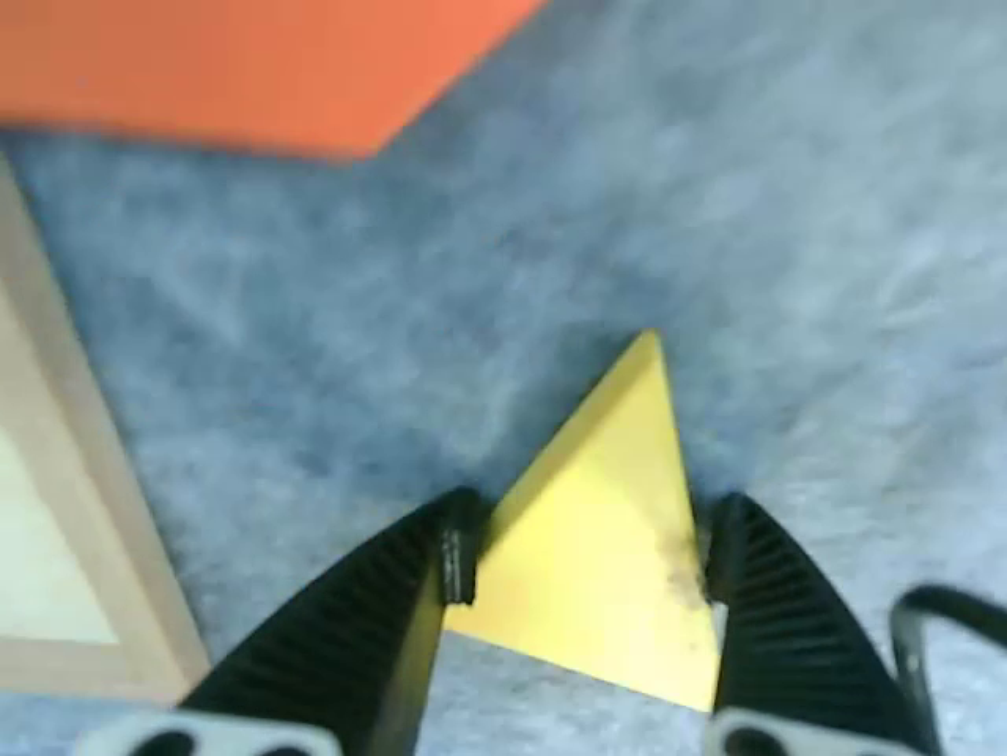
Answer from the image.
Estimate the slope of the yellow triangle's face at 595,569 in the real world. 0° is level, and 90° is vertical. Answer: 6°
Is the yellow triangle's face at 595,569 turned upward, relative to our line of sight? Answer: No
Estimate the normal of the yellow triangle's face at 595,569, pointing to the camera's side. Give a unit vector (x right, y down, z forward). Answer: (-0.03, 0.55, -0.83)
